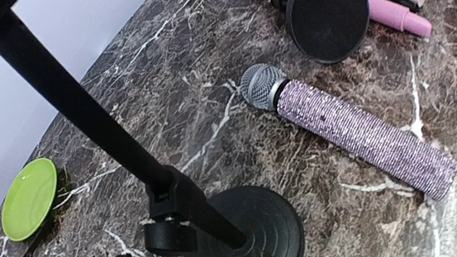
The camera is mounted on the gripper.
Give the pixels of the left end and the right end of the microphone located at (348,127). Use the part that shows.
(242,76) and (450,185)
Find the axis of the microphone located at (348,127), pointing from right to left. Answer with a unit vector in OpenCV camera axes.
x=-0.70, y=-0.44, z=0.56
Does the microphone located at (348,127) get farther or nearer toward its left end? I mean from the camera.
farther
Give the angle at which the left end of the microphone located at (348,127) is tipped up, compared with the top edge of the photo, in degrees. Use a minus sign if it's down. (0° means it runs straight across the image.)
28
